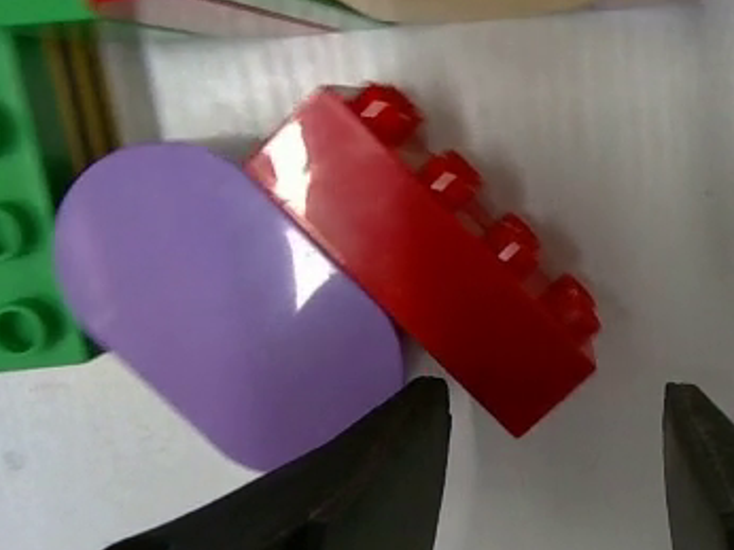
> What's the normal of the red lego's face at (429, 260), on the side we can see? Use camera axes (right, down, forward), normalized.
(-0.15, 0.22, -0.96)
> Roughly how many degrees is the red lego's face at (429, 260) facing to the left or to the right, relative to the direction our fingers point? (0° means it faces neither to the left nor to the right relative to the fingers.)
To the right by 8°
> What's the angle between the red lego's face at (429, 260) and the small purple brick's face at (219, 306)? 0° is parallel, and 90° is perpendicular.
4°
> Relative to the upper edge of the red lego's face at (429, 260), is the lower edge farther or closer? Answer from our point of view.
Farther
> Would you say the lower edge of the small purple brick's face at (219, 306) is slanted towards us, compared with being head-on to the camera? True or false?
False
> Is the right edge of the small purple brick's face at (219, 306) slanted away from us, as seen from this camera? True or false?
False
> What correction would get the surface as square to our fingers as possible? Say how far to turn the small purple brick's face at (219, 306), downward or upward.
Turn it downward by 36°
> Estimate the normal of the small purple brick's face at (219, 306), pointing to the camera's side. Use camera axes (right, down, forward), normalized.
(-0.22, 0.22, -0.95)
